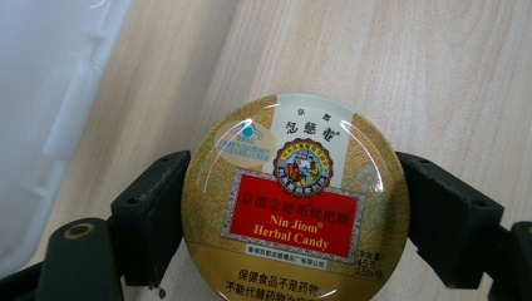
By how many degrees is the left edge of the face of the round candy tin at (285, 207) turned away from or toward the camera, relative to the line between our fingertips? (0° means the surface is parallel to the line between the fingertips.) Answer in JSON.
{"direction": "none", "degrees": 0}

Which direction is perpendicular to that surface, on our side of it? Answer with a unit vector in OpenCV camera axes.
[0.00, -0.12, -0.99]

